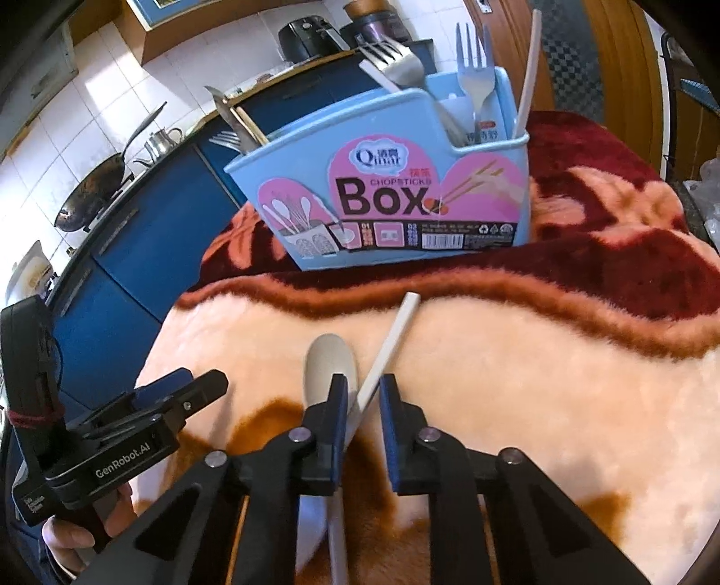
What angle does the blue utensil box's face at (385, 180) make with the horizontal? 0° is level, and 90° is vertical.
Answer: 90 degrees
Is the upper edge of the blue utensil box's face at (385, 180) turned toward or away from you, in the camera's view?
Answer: Toward me
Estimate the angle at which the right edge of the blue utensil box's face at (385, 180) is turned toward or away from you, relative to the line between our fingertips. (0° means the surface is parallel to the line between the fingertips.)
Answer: Toward me by 12 degrees
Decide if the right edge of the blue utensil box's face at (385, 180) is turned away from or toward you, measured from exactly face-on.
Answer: Toward me
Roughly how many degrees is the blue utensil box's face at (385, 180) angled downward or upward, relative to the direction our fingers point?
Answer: Downward by 41 degrees
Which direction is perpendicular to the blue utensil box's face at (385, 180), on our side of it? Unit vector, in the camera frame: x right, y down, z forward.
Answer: x=-0.20, y=0.77, z=-0.60
